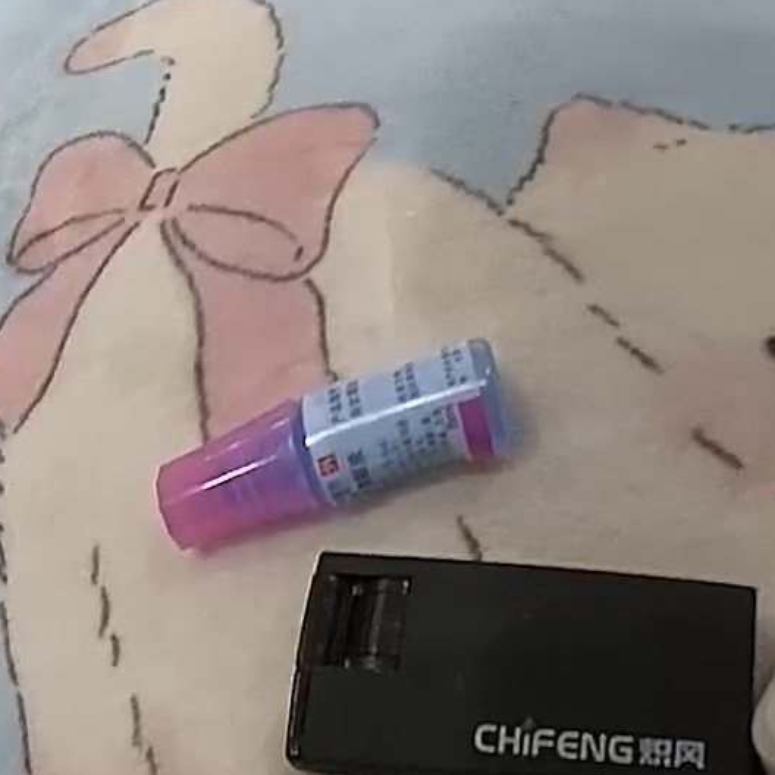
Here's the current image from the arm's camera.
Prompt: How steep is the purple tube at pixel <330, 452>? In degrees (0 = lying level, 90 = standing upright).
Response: 7 degrees

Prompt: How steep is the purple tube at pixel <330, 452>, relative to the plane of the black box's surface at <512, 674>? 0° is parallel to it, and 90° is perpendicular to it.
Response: 7 degrees

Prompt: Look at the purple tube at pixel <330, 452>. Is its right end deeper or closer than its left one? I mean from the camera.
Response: closer

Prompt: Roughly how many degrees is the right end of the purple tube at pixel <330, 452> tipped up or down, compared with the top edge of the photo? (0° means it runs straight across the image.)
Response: up by 21 degrees

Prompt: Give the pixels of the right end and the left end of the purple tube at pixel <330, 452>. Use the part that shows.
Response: <503, 393> and <163, 523>

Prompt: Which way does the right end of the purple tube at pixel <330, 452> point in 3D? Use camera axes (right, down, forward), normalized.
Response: [0.94, -0.30, -0.15]

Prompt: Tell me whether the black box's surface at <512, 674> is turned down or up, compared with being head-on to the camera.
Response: up

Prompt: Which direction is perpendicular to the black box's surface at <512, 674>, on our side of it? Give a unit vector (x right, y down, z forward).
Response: [-0.17, -0.54, -0.82]

